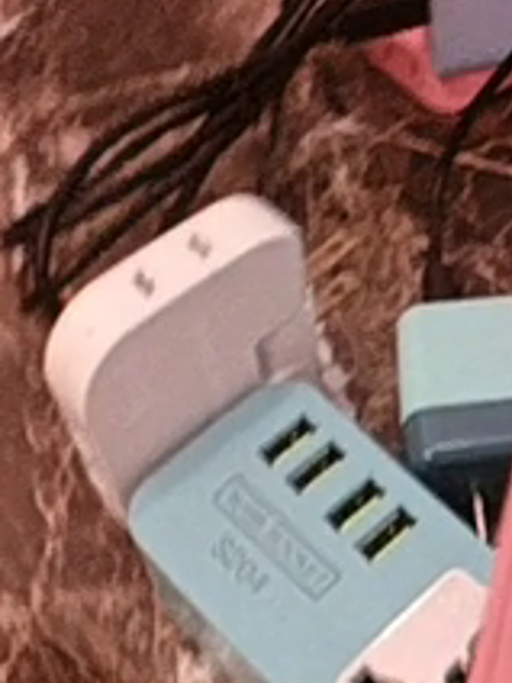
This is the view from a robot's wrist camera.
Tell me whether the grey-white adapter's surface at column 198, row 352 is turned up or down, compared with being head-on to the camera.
Down.
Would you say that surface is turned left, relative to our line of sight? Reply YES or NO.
NO
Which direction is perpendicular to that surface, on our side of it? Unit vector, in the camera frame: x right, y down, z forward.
[0.56, 0.51, -0.65]
